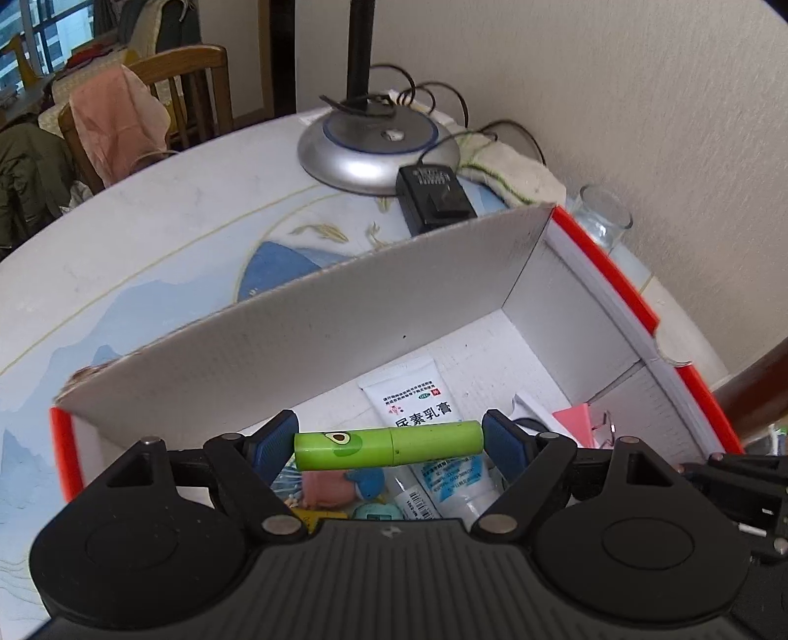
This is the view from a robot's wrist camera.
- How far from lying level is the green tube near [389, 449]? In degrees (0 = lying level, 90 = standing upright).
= 1°.
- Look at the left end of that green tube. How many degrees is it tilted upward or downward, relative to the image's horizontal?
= 6° downward.
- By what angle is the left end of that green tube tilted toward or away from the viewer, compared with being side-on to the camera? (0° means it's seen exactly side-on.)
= 6° toward the viewer.
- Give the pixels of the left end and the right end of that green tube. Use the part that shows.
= [295, 455] and [483, 437]
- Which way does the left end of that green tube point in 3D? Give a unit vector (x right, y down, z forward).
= [-0.99, 0.06, -0.14]
